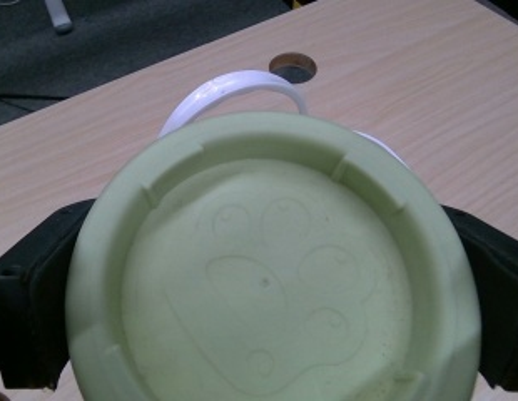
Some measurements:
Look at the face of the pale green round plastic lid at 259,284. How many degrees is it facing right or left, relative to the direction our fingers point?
Left by 1°.
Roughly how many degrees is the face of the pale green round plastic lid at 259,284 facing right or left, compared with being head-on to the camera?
Right by 5°.
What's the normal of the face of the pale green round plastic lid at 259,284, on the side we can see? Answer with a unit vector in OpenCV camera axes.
(0.08, -0.31, -0.95)
